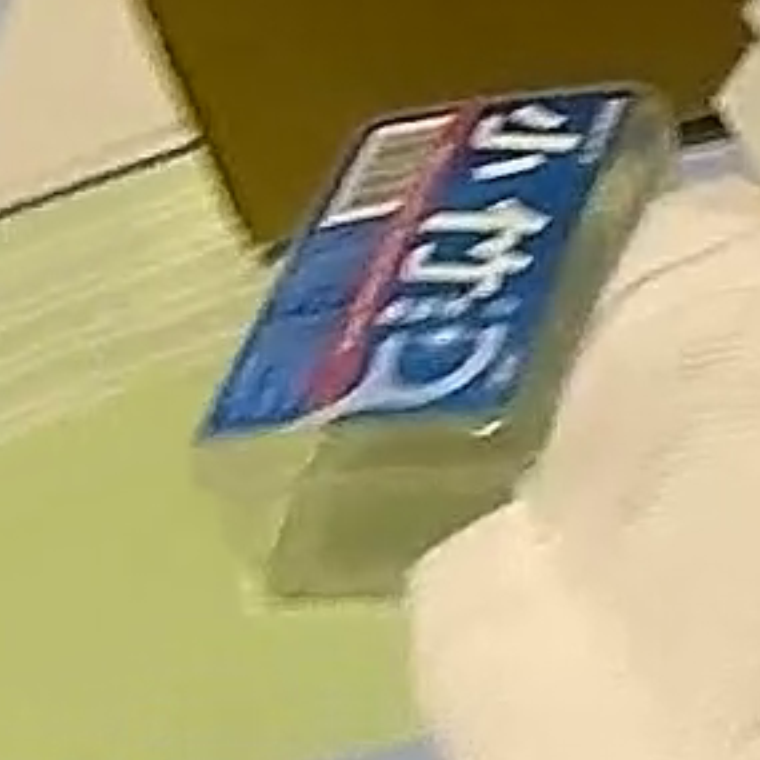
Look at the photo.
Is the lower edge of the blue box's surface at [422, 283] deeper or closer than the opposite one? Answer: closer
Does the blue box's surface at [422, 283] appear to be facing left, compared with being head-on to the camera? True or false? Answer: true
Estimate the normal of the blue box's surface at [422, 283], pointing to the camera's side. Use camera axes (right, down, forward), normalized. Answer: (-0.34, -0.74, -0.58)
